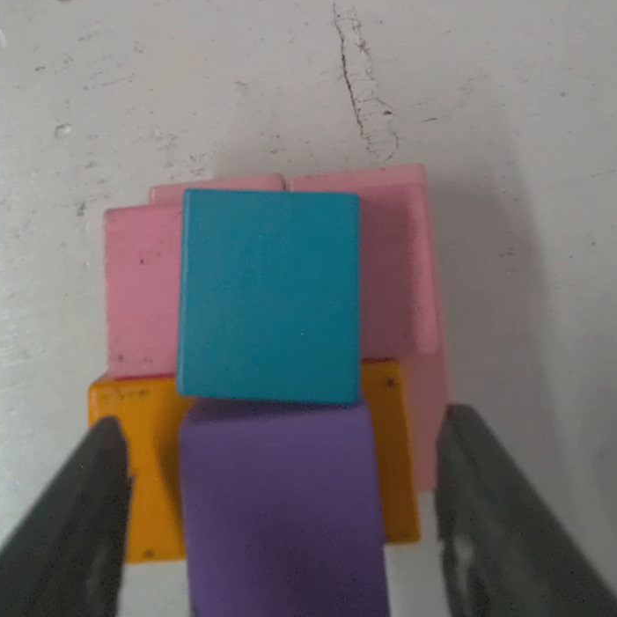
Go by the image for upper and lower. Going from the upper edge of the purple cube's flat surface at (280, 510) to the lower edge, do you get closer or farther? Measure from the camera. farther
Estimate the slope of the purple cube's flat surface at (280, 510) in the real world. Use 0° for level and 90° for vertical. 4 degrees
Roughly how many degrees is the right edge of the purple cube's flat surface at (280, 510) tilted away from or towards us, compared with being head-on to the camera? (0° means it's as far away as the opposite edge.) away from us by 3 degrees
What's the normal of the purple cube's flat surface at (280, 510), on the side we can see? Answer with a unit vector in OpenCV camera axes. (0.10, 0.21, -0.97)
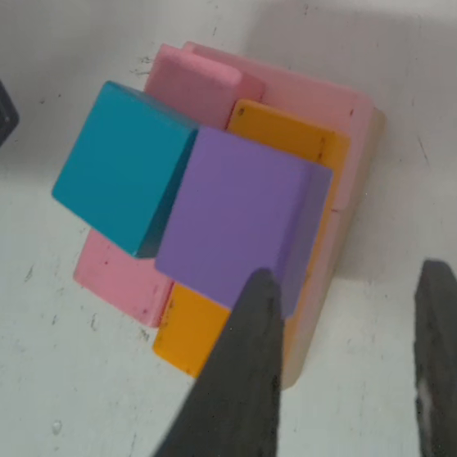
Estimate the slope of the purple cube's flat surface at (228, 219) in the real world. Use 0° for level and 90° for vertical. 3 degrees
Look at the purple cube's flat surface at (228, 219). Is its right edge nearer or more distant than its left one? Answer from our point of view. nearer
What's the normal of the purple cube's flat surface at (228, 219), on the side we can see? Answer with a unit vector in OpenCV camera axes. (-0.43, 0.03, -0.90)
